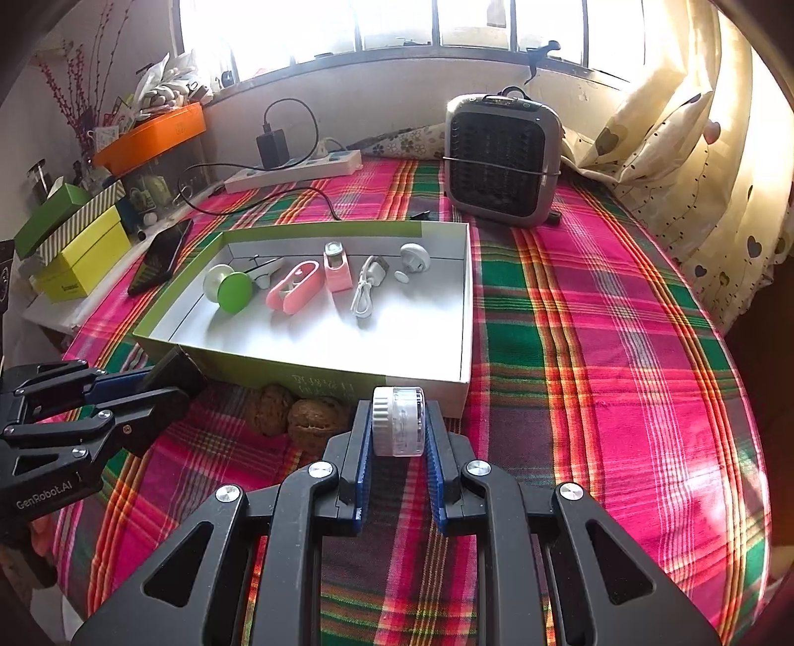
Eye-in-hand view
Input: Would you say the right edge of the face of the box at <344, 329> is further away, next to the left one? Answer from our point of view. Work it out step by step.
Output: Normal (right, down, forward): x=-0.07, y=-0.68, z=-0.73
Result: no
